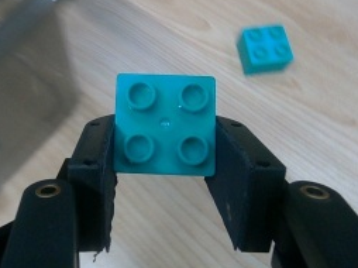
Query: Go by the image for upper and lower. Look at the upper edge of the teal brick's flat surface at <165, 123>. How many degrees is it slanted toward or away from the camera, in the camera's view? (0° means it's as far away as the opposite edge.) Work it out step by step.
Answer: Normal (right, down, forward): x=0.11, y=-0.05, z=-0.99
Result: 5 degrees away
